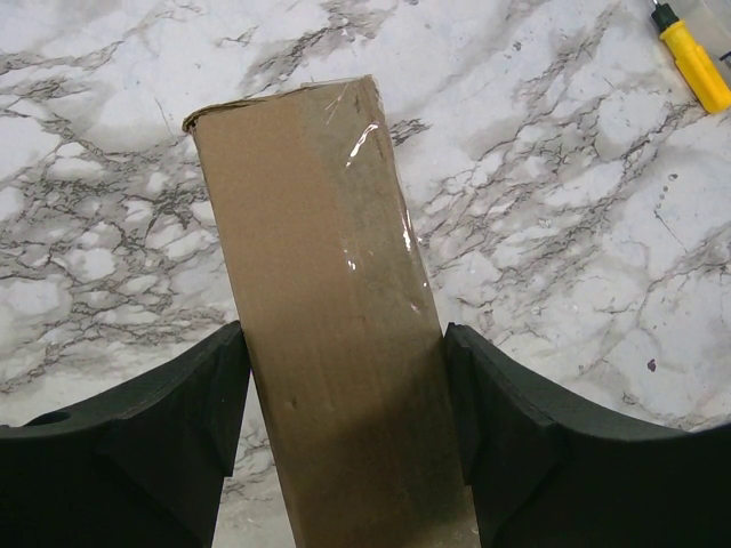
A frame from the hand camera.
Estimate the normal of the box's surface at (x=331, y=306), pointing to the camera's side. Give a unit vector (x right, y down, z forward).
x=0.07, y=-0.10, z=-0.99
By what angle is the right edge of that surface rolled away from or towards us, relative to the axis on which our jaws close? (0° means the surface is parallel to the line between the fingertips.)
4 deg away
